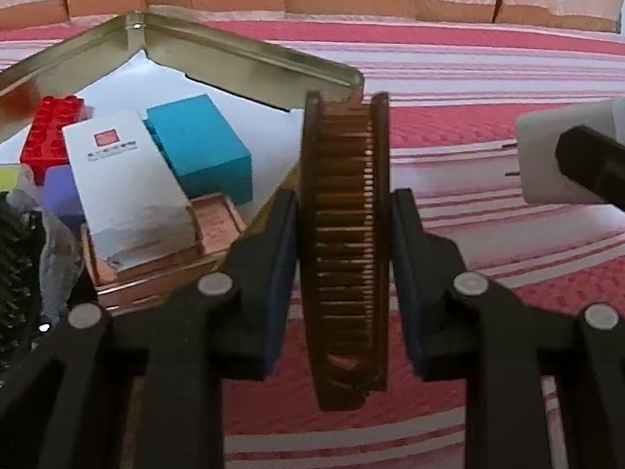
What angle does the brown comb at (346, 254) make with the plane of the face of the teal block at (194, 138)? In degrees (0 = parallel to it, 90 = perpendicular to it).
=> 43°
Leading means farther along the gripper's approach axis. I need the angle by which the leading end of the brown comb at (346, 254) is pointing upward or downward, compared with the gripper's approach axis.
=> up by 59°
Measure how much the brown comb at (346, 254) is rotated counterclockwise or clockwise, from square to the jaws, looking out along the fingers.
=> CCW by 2°
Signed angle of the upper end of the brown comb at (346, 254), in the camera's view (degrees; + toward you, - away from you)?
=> 7
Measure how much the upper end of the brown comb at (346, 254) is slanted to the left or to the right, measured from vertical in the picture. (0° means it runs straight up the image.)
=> left by 1°
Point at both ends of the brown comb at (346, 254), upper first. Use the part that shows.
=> (342, 94) and (349, 411)
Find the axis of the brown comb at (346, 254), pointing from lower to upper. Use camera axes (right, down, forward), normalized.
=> (-0.01, -1.00, -0.05)
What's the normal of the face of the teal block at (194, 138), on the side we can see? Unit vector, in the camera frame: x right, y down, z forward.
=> (0.06, -0.65, -0.76)
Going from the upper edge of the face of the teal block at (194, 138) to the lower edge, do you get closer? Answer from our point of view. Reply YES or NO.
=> YES
